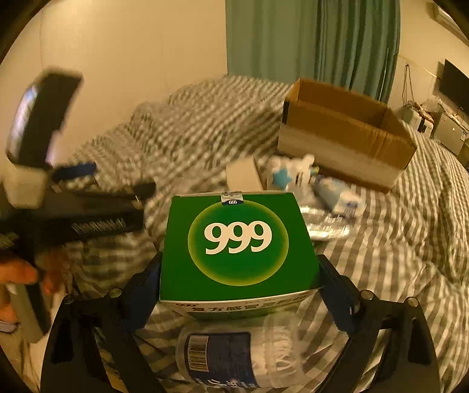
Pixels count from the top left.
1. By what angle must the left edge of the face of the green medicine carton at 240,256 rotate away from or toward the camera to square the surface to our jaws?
turn it 3° away from the camera
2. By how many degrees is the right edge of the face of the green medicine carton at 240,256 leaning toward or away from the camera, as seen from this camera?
3° away
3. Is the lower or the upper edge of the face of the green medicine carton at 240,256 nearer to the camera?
lower
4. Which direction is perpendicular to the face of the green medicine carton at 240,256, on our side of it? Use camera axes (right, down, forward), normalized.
(0.02, -0.65, -0.76)
